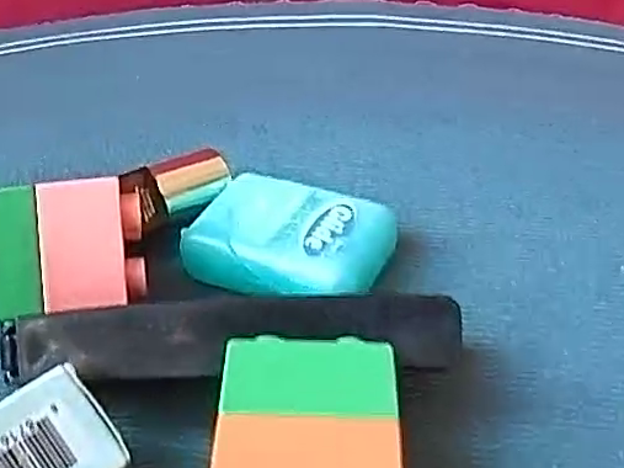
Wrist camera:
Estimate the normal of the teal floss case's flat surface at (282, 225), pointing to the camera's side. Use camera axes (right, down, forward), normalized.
x=-0.03, y=-0.79, z=-0.61
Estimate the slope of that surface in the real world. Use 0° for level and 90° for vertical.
5 degrees
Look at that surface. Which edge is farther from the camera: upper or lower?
The upper edge
